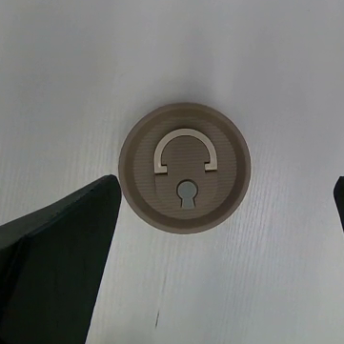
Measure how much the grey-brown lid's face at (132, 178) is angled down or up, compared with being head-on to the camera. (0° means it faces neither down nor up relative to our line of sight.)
6 degrees down.

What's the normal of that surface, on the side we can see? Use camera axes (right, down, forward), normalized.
[0.02, 0.09, -1.00]

